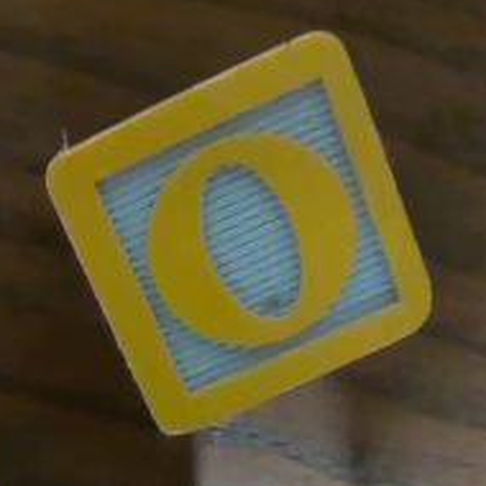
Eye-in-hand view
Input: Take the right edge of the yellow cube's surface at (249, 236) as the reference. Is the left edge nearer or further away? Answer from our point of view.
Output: Nearer
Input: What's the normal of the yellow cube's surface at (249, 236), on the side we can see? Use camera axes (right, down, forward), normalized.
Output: [0.19, 0.07, -0.98]
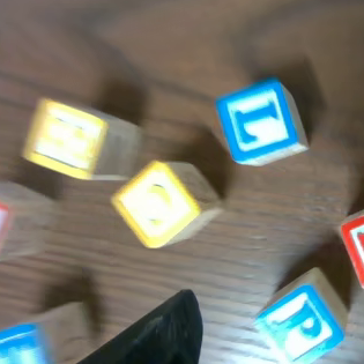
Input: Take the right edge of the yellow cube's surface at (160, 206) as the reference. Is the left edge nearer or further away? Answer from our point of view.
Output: Further away
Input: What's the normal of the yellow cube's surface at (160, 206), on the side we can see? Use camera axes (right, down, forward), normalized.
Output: [-0.46, 0.01, -0.89]
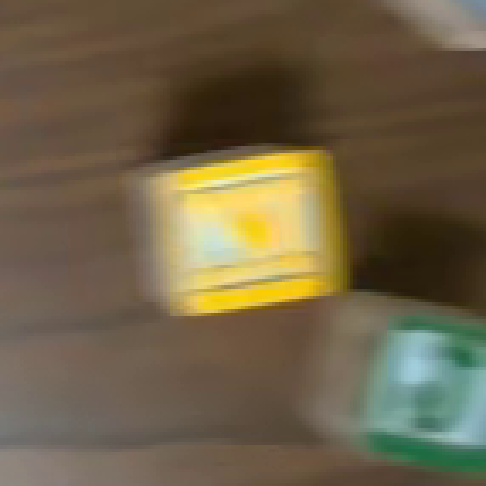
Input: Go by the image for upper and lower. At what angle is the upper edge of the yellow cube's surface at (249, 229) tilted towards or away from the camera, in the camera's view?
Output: Towards by 7°
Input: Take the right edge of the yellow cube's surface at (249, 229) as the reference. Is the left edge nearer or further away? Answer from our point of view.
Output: Nearer
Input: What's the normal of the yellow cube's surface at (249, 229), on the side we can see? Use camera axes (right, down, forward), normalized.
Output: [0.20, 0.13, -0.97]
